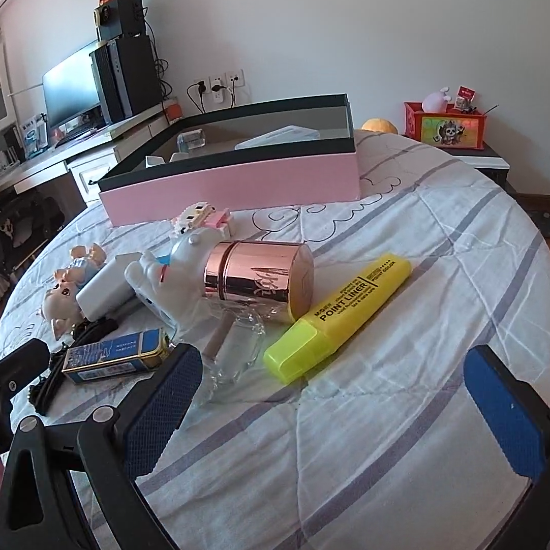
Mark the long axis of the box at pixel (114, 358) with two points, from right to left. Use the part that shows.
(168, 344) and (61, 369)

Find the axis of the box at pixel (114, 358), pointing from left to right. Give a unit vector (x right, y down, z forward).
[0.96, -0.27, 0.04]

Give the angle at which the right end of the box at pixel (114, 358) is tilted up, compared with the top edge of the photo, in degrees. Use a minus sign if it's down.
13

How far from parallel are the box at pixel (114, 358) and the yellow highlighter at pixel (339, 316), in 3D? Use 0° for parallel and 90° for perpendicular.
28 degrees

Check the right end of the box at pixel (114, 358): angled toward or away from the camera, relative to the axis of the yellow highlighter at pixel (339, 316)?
Toward the camera

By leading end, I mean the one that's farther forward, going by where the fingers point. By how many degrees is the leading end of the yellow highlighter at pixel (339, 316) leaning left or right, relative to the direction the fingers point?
45 degrees right

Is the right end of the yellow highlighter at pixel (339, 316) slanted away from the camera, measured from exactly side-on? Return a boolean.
True

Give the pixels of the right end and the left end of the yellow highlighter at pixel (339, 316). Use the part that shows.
(403, 256) and (274, 375)

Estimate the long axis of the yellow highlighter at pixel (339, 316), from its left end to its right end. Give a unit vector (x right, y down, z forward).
[0.75, -0.53, 0.39]

